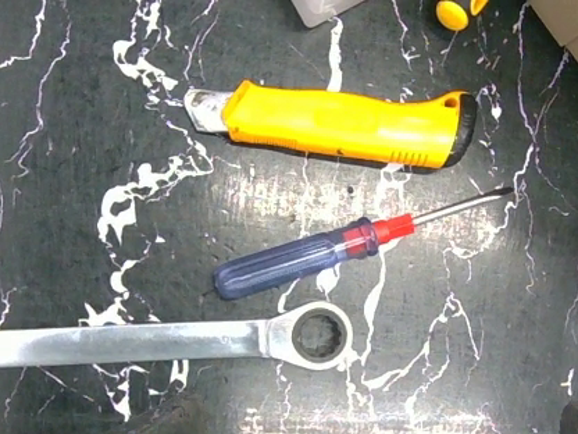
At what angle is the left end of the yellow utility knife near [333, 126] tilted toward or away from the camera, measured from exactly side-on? toward the camera by 6 degrees
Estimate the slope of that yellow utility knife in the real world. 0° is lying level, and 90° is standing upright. 5 degrees
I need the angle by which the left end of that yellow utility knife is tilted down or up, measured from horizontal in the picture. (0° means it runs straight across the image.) up by 7 degrees
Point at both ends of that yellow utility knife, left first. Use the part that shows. [185, 108] and [473, 143]
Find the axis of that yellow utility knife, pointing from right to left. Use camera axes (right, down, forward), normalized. (-1.00, -0.07, -0.04)
